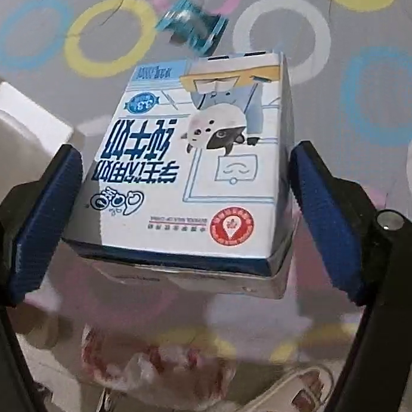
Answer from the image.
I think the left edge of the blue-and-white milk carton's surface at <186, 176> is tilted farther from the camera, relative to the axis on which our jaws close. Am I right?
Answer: yes
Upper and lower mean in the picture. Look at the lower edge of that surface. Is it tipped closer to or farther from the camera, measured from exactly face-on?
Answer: closer to the camera
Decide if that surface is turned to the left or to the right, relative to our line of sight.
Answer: to the left
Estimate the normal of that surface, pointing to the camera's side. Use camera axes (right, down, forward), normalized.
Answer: (-0.23, -0.35, -0.91)
